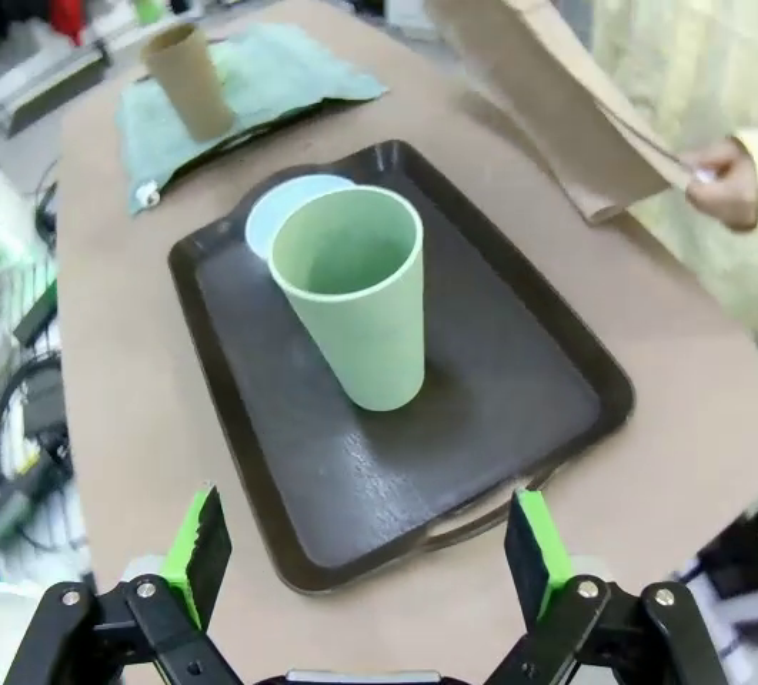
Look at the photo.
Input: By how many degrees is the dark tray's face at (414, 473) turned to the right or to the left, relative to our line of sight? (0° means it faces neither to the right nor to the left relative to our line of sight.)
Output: to the left by 5°
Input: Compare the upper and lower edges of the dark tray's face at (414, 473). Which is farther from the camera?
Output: the upper edge
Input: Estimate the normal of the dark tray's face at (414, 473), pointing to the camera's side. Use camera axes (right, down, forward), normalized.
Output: [-0.15, -0.52, -0.84]
